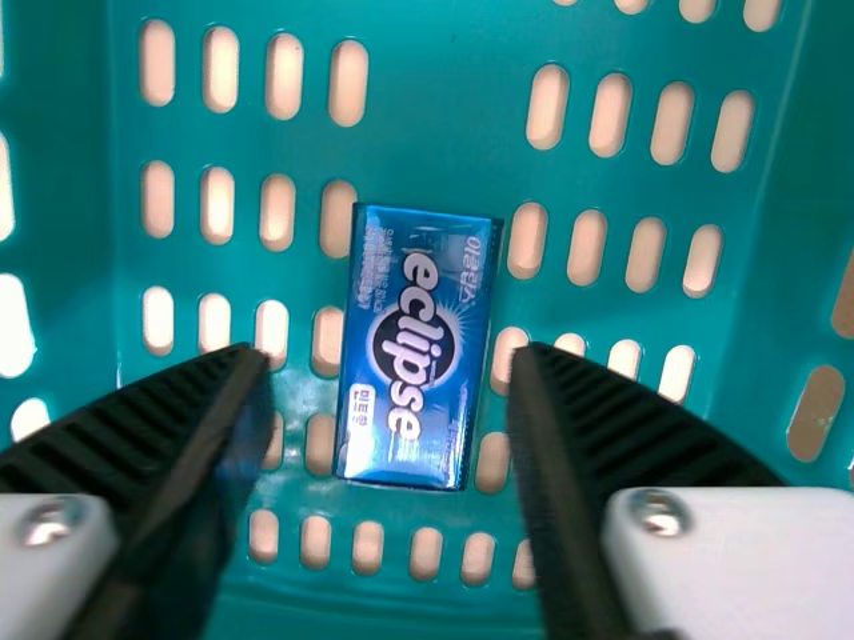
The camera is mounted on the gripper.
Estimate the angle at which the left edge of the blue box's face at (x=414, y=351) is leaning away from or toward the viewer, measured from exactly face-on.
Away by 2 degrees.
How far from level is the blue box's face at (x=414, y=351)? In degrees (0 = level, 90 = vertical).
2 degrees.
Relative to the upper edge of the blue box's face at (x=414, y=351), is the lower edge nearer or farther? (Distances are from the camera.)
Farther.
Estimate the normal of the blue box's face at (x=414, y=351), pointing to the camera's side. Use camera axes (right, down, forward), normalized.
x=-0.01, y=0.21, z=-0.98
